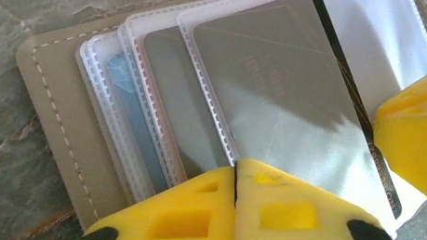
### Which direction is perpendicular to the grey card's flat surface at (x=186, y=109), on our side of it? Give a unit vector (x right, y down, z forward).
[0.40, 0.00, -0.92]

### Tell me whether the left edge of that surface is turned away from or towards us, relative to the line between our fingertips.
Towards.

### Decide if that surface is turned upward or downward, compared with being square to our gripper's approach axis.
Up.

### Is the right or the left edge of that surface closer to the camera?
Left.

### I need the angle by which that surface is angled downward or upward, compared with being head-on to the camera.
1° up.

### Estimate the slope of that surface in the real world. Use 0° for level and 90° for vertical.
3°.

